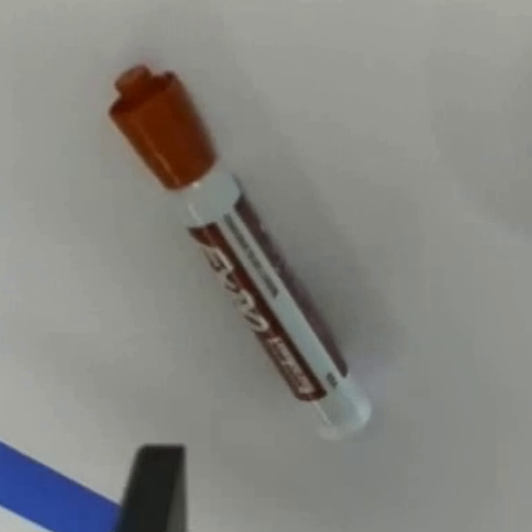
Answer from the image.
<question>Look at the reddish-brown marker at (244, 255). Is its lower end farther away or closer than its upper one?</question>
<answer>Farther away</answer>
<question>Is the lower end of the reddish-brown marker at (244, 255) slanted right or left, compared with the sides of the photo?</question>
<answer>Right</answer>
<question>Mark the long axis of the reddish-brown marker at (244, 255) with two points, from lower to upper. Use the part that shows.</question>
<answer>(353, 433) and (130, 69)</answer>
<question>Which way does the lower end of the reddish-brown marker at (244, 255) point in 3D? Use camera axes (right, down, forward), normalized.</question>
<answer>(0.46, 0.75, 0.47)</answer>
